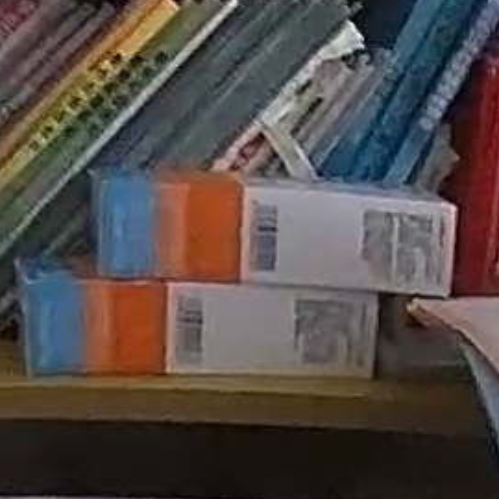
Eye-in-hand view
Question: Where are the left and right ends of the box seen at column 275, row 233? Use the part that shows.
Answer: column 95, row 227 and column 454, row 247

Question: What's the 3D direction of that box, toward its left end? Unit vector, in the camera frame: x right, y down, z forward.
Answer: (-0.99, -0.02, -0.16)

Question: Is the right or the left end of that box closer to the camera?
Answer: the left end

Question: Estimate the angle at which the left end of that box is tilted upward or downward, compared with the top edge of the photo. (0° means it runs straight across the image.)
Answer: upward by 3 degrees

